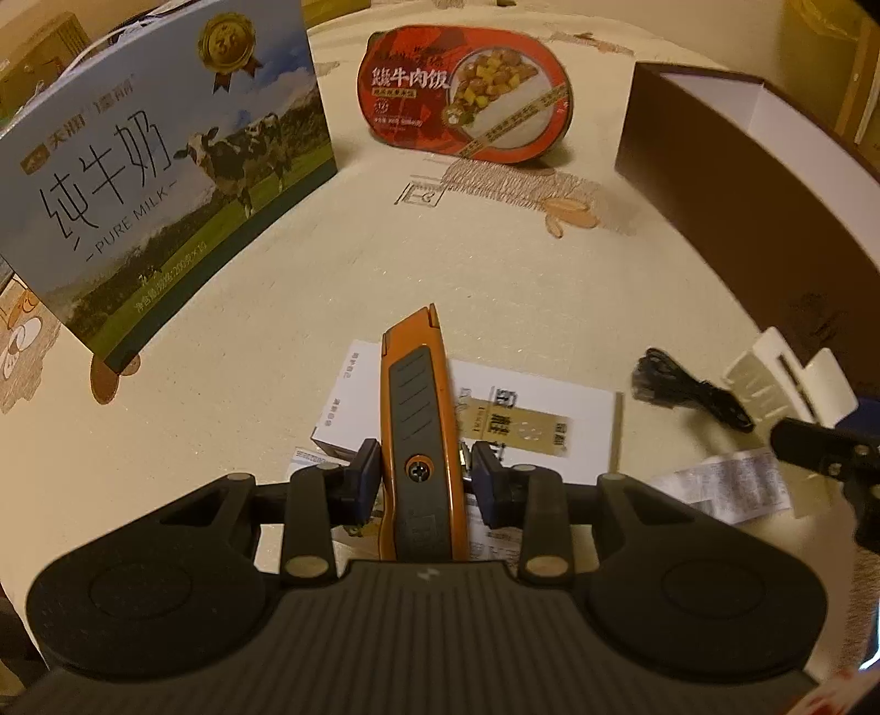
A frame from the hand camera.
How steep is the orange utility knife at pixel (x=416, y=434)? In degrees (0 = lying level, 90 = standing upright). 5 degrees
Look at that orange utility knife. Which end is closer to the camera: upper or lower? lower
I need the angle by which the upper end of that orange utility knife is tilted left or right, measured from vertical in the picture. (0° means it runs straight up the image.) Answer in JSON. {"direction": "left", "degrees": 3}
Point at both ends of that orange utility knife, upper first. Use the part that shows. (x=409, y=305) and (x=423, y=563)
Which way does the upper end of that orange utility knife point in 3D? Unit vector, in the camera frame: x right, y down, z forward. [-0.08, -0.82, 0.57]
